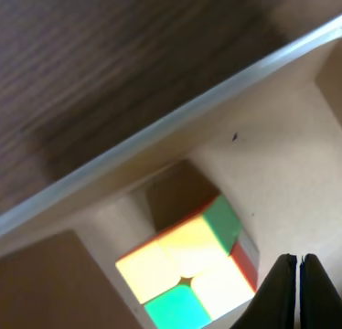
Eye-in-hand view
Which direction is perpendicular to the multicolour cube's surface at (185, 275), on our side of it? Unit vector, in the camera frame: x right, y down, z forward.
(-0.33, 0.24, -0.91)
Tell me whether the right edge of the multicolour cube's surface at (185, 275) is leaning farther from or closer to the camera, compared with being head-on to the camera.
Closer
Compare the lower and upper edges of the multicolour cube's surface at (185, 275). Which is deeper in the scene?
Lower
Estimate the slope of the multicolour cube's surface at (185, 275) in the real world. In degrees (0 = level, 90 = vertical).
9 degrees
